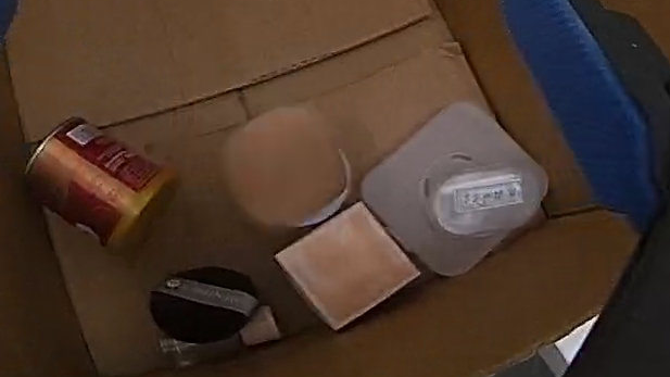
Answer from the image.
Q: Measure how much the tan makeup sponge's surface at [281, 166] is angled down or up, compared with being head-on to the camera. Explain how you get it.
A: Normal (right, down, forward): (0.02, -0.13, -0.99)
Result: Up by 9°
